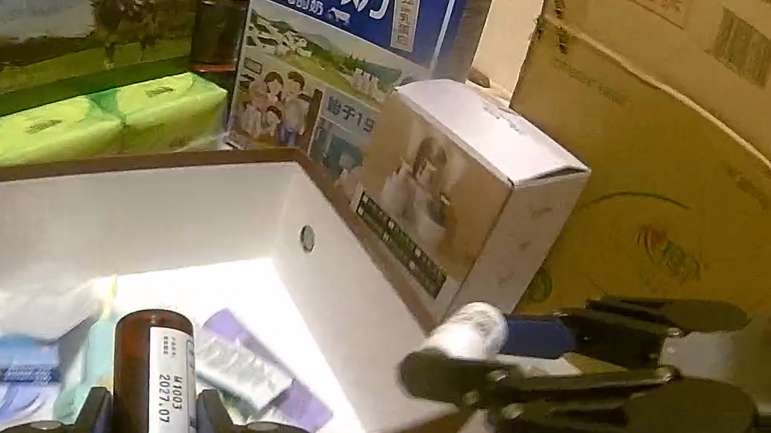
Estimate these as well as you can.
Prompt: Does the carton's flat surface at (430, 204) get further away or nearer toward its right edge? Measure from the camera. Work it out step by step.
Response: Normal (right, down, forward): (-0.71, 0.15, -0.68)
Result: Nearer

